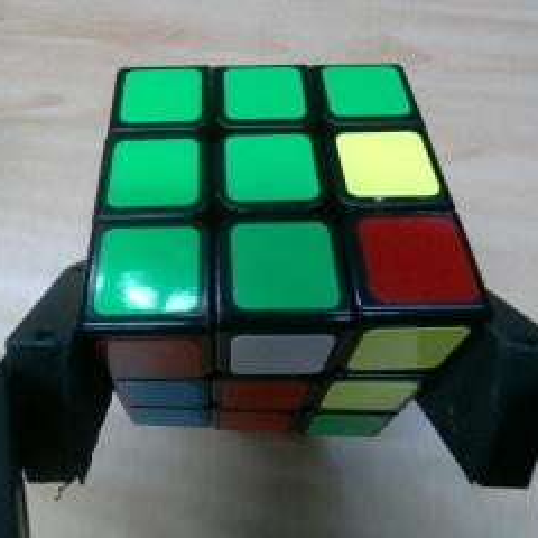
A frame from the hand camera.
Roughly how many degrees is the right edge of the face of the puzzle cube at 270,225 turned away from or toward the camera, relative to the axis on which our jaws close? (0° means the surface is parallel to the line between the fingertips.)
4° toward
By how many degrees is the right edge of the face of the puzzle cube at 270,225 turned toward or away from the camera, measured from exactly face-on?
3° away
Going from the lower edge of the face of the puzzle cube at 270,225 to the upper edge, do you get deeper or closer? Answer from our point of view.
deeper
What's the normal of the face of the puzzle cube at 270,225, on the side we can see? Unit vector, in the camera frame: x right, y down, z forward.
x=0.04, y=-0.51, z=-0.86
